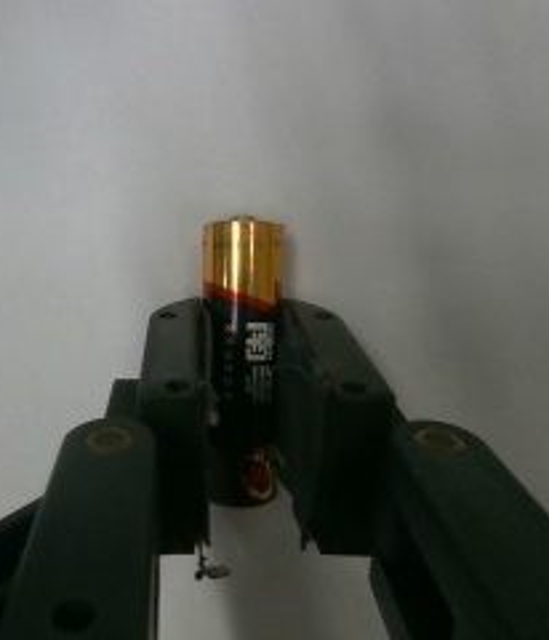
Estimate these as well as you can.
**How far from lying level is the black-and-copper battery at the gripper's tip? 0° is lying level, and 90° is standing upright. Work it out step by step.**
Ends: upper column 244, row 217; lower column 243, row 504
Axis, lower to upper (right, down, forward): [0.01, -1.00, -0.08]
Up: [0.10, 0.02, -0.99]
Result: 3 degrees

